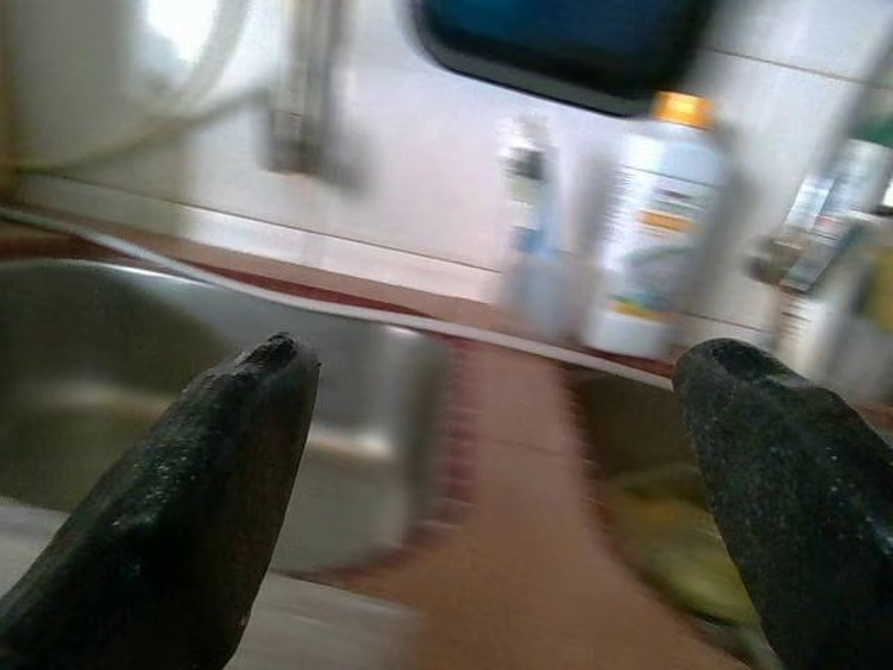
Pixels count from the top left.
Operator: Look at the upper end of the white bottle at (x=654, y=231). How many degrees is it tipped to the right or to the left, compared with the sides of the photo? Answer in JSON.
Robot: {"direction": "right", "degrees": 14}
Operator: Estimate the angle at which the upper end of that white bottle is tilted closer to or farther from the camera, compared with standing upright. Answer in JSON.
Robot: {"direction": "farther", "degrees": 4}
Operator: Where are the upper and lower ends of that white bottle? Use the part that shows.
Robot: (x=687, y=94) and (x=624, y=355)
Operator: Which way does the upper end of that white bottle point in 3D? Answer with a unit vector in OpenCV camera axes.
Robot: (0.15, -0.95, -0.27)
